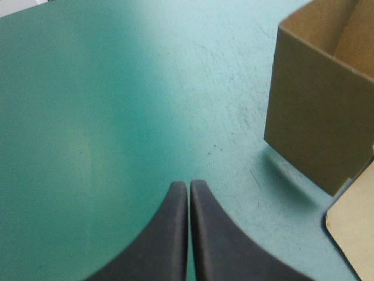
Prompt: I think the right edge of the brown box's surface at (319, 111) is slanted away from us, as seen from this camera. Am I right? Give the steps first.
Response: Normal (right, down, forward): [-0.78, 0.59, -0.19]
Result: No.

